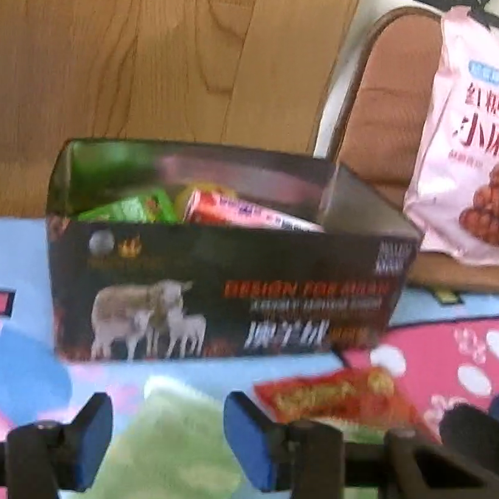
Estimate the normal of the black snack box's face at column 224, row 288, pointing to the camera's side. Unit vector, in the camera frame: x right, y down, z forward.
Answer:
x=0.29, y=0.50, z=-0.82
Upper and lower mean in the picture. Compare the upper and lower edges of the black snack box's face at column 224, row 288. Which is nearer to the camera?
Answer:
upper
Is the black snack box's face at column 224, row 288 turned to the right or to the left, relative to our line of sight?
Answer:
right
